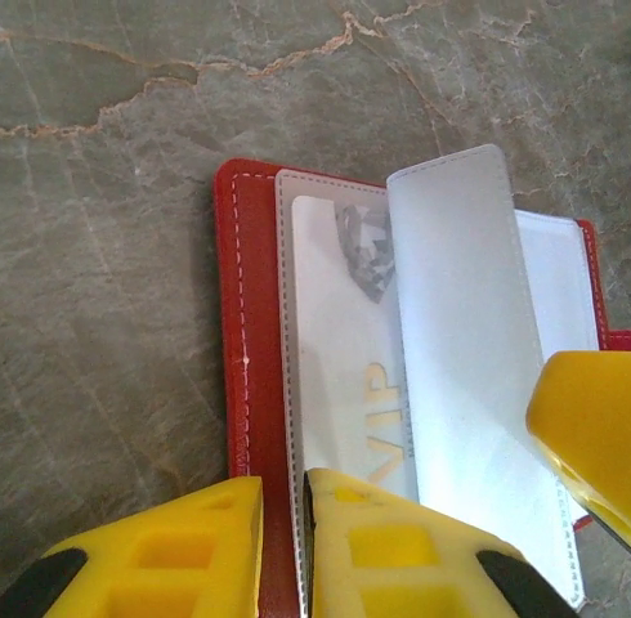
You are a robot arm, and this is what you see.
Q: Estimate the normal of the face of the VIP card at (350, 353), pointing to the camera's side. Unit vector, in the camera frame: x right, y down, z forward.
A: (0.62, -0.12, -0.77)
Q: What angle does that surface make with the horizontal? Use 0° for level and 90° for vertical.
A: 0°
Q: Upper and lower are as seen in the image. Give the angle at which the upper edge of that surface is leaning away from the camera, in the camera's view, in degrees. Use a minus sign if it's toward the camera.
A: 4
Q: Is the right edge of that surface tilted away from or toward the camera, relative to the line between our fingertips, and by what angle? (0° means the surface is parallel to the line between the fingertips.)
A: away from the camera by 36°
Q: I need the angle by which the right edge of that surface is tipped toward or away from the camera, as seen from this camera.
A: away from the camera by 42°
